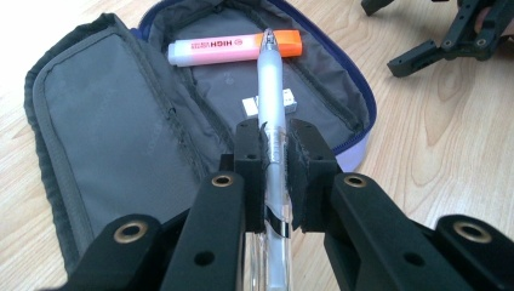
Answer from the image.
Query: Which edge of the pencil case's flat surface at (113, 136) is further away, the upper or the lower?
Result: the upper edge
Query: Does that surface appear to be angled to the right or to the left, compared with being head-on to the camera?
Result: to the left
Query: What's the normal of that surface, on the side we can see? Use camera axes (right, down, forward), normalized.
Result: [-0.14, -0.31, -0.94]
